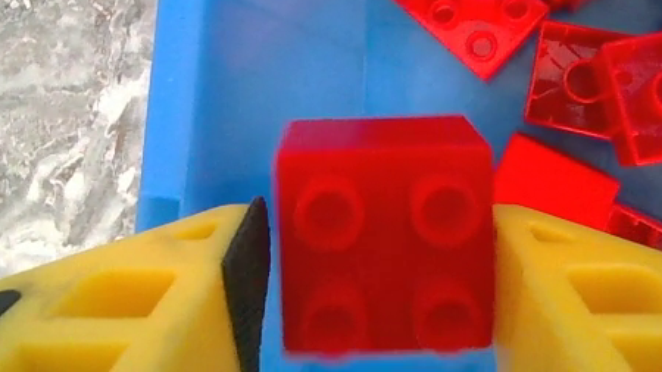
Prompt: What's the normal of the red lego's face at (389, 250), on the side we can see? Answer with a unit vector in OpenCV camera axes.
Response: x=-0.11, y=0.32, z=-0.94

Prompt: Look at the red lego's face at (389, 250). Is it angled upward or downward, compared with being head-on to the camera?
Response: down

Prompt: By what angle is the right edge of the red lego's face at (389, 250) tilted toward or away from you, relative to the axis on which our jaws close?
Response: toward by 3 degrees

